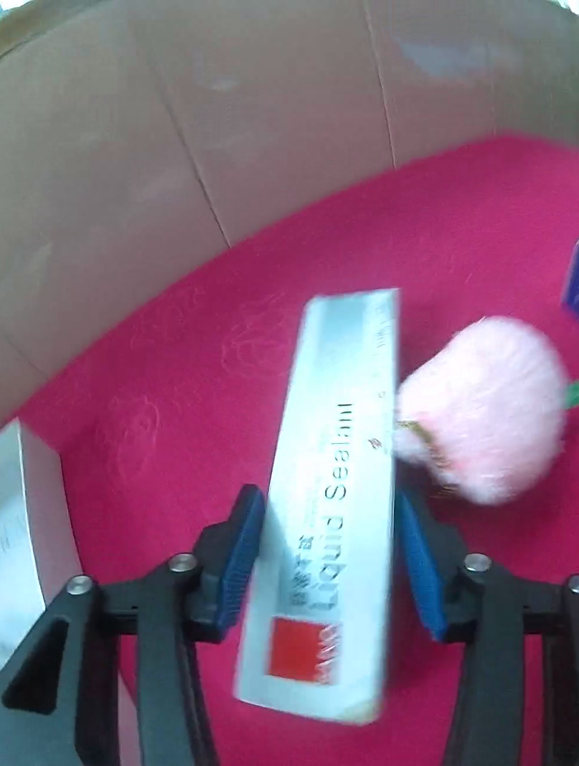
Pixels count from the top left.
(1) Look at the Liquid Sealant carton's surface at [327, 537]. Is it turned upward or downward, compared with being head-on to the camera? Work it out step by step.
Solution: Normal (right, down, forward): (-0.32, -0.61, -0.73)
Result: Upward
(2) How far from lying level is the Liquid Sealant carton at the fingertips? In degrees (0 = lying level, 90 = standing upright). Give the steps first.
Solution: Ends: upper [350, 284]; lower [305, 721]
Axis, lower to upper (right, down, forward): (0.16, -0.79, 0.59)
Up: (-0.28, -0.58, -0.76)
Result: 2 degrees
